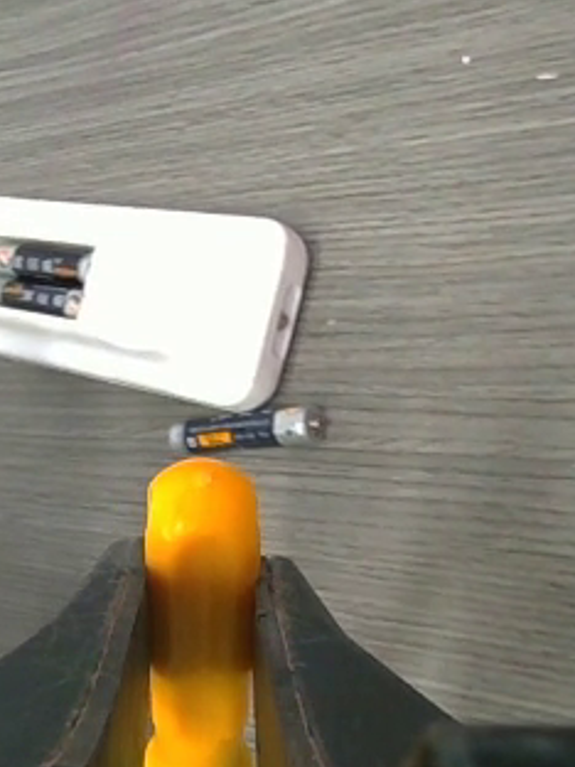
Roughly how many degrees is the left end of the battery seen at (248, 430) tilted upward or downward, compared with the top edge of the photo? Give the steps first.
Ends: left (170, 438); right (326, 422)
Result: 6 degrees down.
